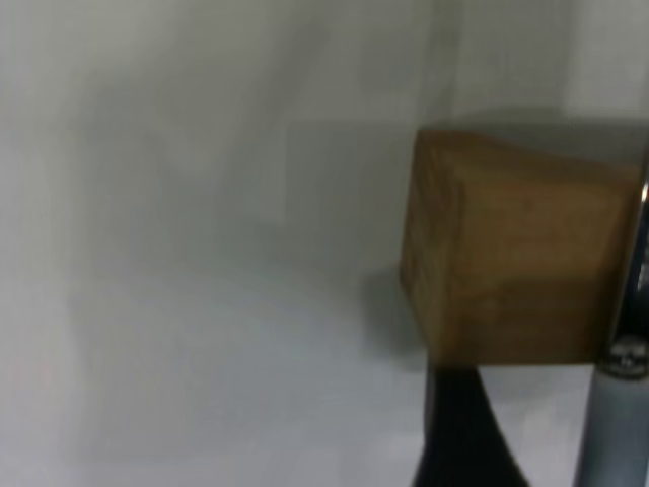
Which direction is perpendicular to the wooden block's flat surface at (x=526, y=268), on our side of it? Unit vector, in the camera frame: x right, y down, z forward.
x=0.01, y=0.41, z=-0.91
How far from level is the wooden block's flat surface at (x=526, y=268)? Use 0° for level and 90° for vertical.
5 degrees
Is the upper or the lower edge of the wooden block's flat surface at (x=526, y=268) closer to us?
Upper
